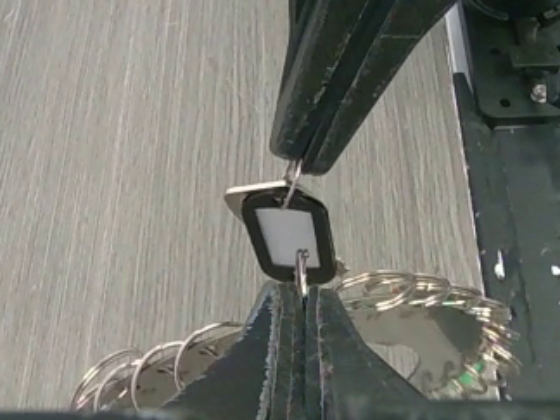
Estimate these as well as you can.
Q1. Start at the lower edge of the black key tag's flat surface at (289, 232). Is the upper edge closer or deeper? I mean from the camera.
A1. Closer.

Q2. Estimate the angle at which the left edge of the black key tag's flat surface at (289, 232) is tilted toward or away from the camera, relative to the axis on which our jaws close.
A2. 9 deg away.

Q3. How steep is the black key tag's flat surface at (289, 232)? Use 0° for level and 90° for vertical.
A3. 71 deg.

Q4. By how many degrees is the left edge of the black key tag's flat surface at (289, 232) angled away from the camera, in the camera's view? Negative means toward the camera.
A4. 14

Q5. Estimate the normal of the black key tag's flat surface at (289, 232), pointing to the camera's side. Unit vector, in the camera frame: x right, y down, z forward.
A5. [-0.19, 0.65, -0.74]

